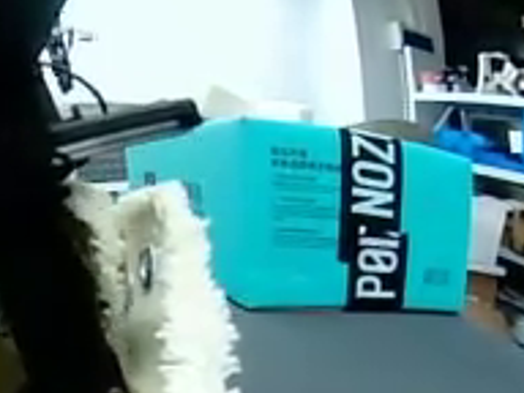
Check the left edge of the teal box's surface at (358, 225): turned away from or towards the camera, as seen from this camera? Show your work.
Normal (right, down, forward): [0.43, 0.09, -0.90]
Result: towards the camera

